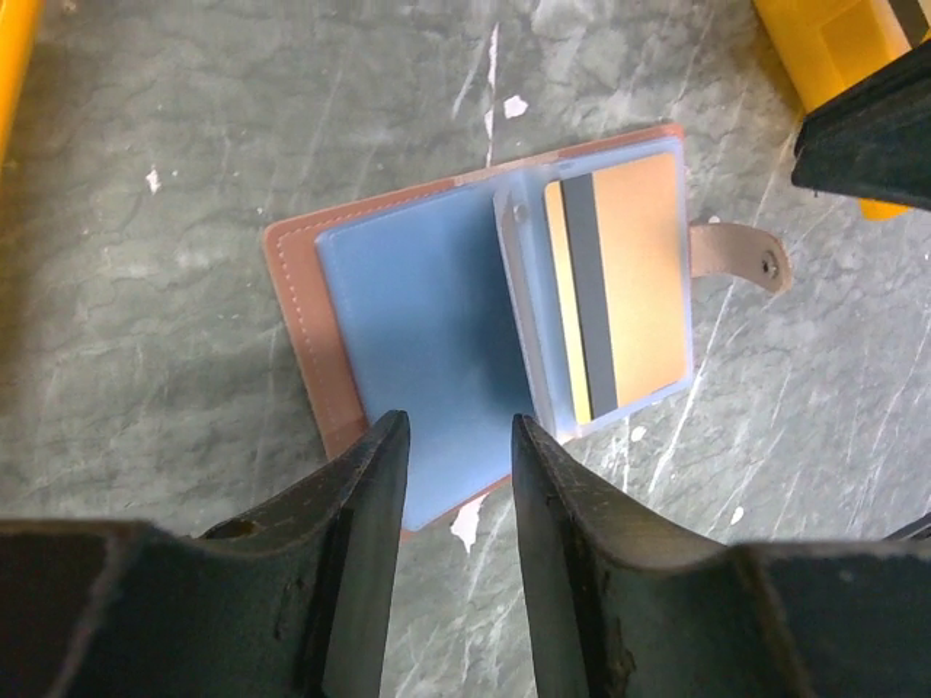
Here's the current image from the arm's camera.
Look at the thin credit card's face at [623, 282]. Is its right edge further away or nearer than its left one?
further away

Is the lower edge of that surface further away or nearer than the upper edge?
further away

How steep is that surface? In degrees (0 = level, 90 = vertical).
3°

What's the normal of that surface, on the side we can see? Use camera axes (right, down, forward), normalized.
(0.48, 0.24, -0.84)

